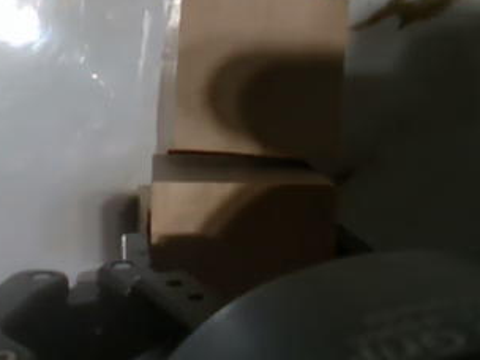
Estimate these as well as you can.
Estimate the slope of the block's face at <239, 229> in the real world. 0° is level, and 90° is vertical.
2 deg
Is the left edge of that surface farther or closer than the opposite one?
closer
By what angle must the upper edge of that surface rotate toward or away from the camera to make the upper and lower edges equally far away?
turn it 15 deg away from the camera
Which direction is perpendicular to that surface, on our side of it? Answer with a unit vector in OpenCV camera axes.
x=0.16, y=0.19, z=-0.97
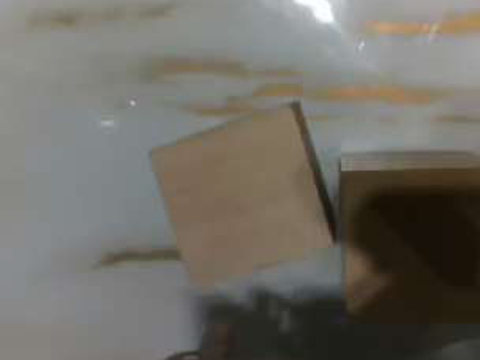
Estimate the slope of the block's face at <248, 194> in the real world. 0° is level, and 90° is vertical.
0 deg
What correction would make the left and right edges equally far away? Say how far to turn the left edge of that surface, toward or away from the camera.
turn it 8 deg toward the camera
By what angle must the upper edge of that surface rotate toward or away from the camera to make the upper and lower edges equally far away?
turn it 9 deg away from the camera
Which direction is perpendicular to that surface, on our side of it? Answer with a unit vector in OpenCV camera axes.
x=-0.14, y=0.13, z=-0.98
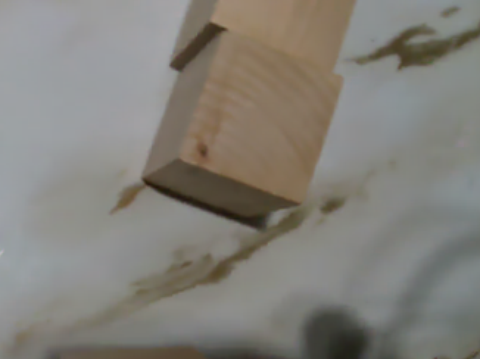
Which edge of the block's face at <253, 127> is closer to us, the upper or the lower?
the lower edge
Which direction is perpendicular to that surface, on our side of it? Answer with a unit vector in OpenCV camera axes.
x=0.42, y=-0.15, z=-0.90
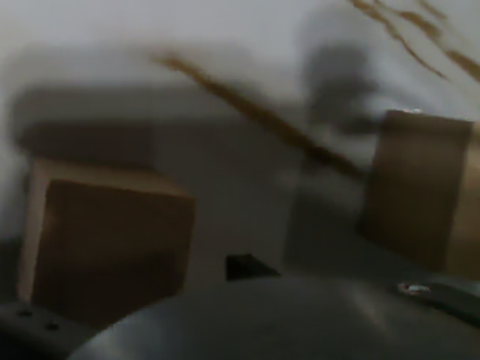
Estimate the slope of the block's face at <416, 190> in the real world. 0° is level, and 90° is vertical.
89 deg
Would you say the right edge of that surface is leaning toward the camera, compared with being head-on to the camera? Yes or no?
yes
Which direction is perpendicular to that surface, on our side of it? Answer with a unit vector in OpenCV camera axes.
x=-0.91, y=-0.15, z=-0.38
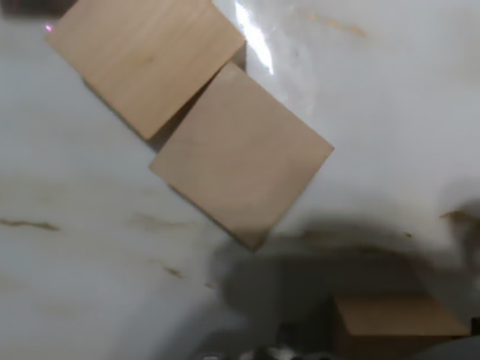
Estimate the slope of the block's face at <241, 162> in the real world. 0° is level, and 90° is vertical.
1 deg
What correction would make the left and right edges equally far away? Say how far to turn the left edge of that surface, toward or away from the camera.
turn it 3 deg toward the camera
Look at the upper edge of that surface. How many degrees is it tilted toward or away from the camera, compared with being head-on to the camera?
3 deg toward the camera
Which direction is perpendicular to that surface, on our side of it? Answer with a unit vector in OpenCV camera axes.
x=-0.05, y=0.08, z=-1.00
